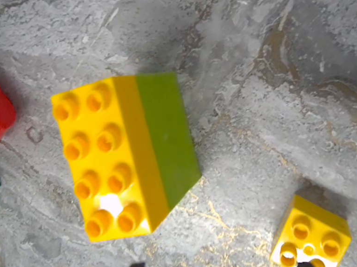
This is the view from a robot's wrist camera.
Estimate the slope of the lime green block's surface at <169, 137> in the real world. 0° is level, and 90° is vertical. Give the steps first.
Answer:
Normal (right, down, forward): [0.88, -0.21, -0.42]
Up: [-0.37, 0.18, -0.91]
Result: 89°
